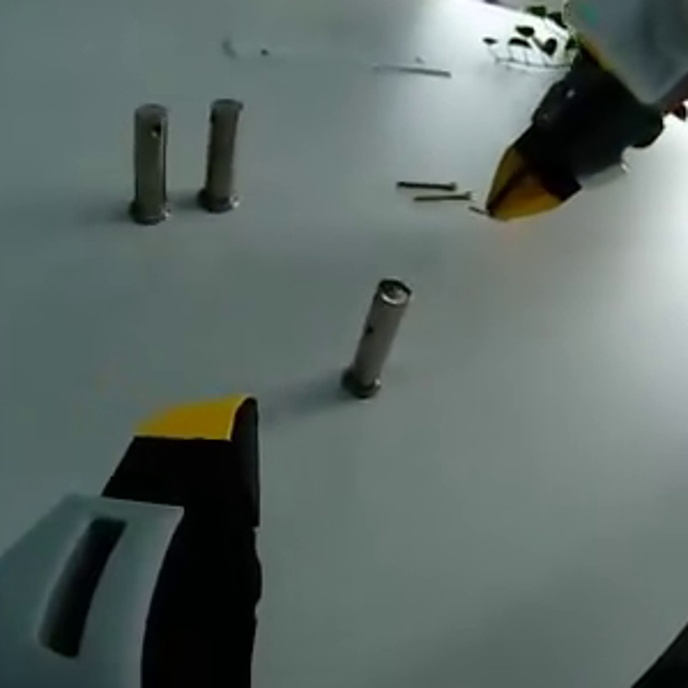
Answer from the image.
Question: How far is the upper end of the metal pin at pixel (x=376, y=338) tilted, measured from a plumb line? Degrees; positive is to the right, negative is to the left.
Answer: 0

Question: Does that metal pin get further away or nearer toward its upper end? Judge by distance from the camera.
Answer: nearer

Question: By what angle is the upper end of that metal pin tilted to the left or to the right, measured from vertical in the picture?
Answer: to the right by 19 deg

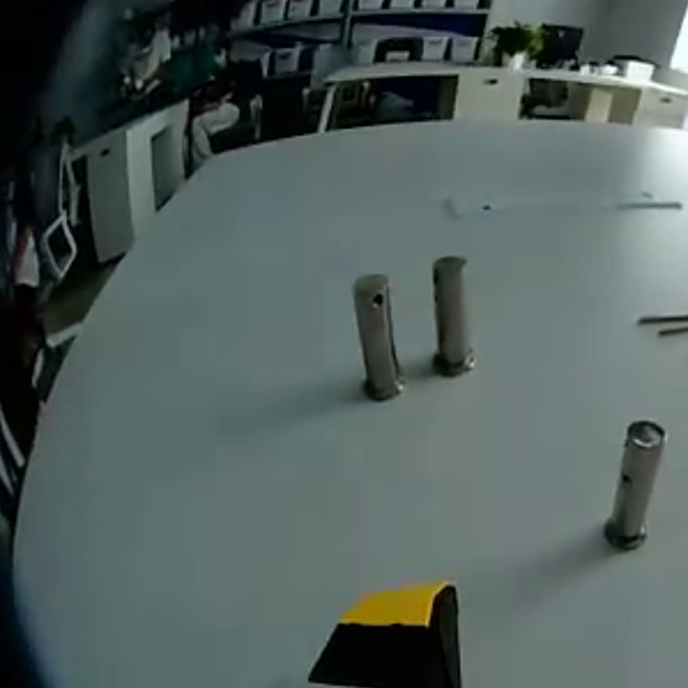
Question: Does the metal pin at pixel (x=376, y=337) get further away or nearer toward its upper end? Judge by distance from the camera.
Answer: nearer

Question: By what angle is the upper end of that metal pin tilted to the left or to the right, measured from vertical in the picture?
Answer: to the left by 9 deg

